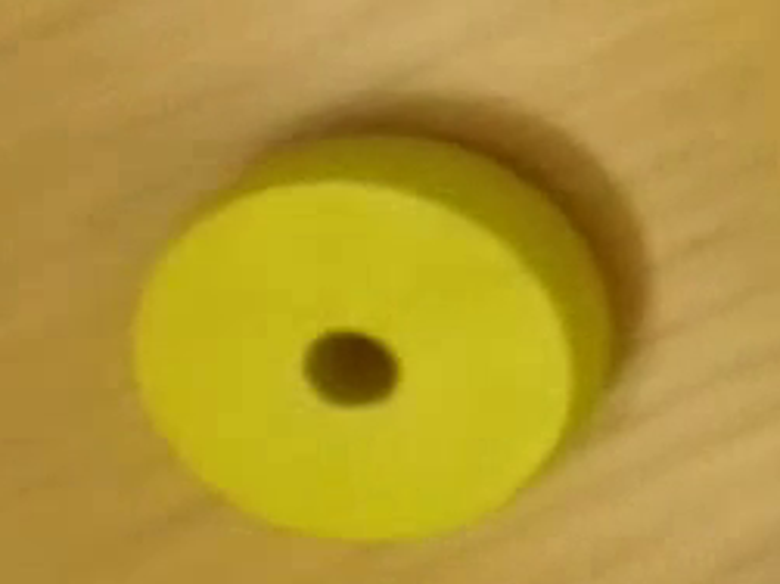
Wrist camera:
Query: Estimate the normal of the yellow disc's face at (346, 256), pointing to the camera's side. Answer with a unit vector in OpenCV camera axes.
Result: x=-0.37, y=0.44, z=-0.82
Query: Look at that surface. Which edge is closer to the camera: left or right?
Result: right
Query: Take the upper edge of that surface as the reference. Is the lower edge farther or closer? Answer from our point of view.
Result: farther
